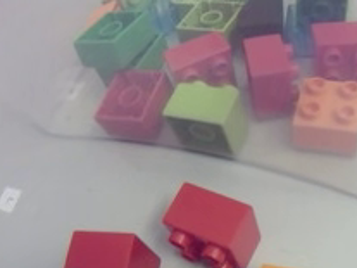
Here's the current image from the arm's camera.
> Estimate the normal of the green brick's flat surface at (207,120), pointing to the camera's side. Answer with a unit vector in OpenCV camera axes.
[-0.38, 0.84, -0.38]
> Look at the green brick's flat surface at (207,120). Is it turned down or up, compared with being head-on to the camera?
down
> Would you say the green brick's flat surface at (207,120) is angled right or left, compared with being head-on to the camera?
left
